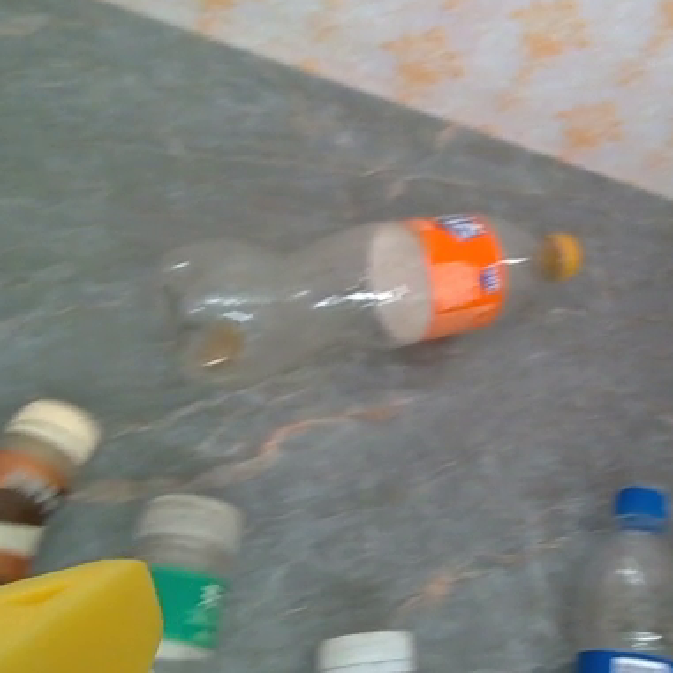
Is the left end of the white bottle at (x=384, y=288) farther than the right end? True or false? false
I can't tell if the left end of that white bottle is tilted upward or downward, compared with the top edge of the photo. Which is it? downward
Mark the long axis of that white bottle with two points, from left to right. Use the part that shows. (x=173, y=334) and (x=580, y=245)
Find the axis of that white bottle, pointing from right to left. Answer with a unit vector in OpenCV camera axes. (-0.93, 0.23, -0.30)
